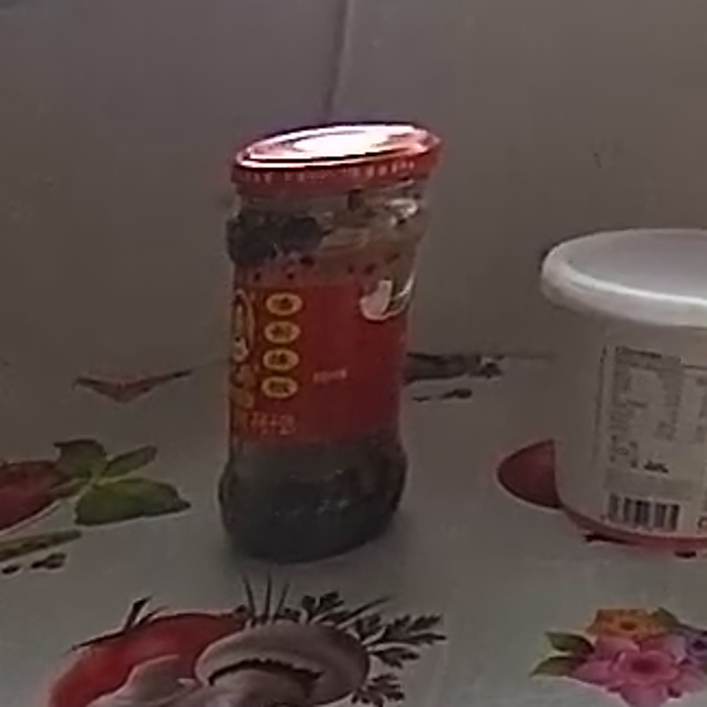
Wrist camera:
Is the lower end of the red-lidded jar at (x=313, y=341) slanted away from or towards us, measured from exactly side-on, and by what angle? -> away by 18 degrees
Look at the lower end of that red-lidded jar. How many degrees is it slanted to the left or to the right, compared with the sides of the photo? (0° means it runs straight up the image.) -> left by 3 degrees
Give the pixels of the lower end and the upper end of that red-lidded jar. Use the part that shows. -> (x=310, y=559) and (x=333, y=125)
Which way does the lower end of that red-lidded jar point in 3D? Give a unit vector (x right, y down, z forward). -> [0.02, 0.95, 0.32]
